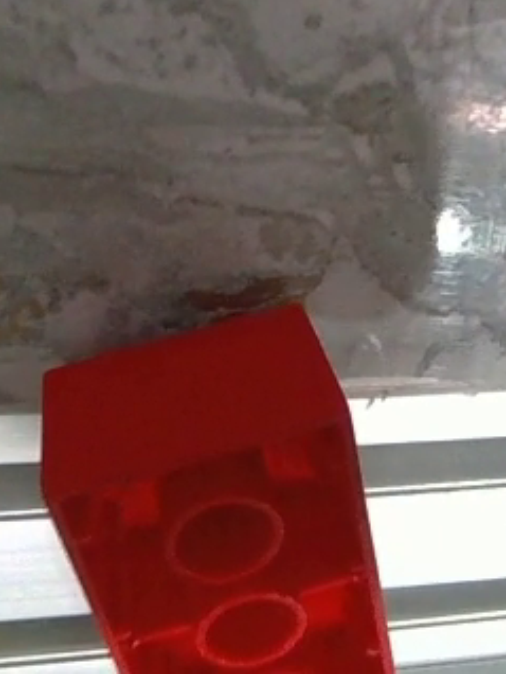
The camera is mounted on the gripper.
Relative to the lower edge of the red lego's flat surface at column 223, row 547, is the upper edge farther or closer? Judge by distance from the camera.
closer
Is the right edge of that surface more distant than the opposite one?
yes
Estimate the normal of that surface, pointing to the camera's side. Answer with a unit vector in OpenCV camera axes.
(0.22, 0.56, -0.80)
